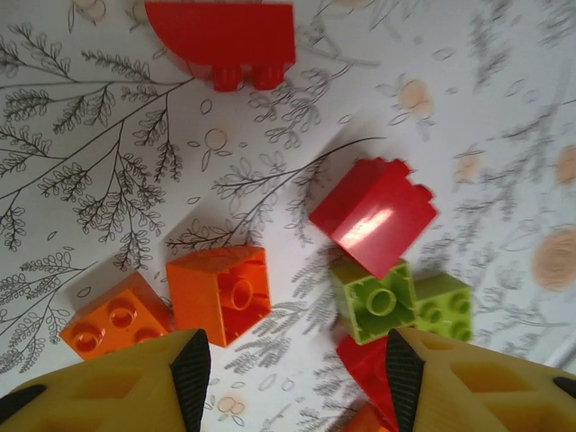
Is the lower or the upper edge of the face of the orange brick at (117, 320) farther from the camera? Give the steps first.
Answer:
Normal (right, down, forward): (0.25, 0.19, -0.95)
Result: the lower edge
